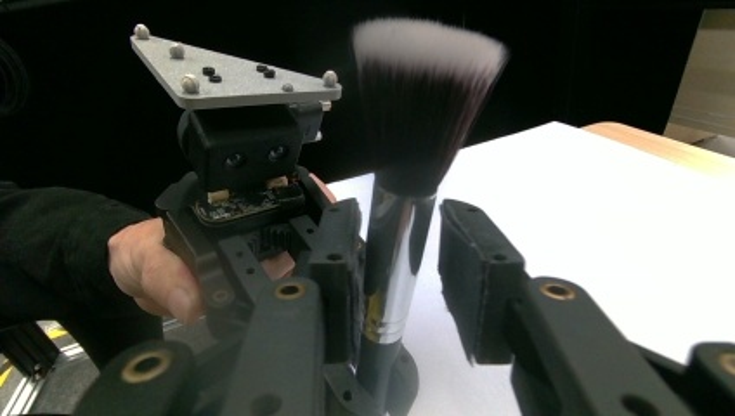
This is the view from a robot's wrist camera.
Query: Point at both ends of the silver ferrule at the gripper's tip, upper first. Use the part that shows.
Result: column 405, row 189 and column 378, row 342
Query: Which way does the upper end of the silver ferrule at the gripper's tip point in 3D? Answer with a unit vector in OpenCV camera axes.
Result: x=0.12, y=-0.90, z=-0.43
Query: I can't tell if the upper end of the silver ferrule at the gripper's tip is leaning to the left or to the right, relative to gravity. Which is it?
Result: right
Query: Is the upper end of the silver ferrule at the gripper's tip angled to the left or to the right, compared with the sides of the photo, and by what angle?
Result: 10 deg right
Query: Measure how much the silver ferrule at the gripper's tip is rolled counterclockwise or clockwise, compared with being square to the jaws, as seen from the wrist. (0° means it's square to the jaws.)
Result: 6 deg CW
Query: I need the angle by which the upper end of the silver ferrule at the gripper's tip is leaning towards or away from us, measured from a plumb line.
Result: 5 deg away
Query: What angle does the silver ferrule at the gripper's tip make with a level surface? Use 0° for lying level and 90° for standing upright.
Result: 73 deg
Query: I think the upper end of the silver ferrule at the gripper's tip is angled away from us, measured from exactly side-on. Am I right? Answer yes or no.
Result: no
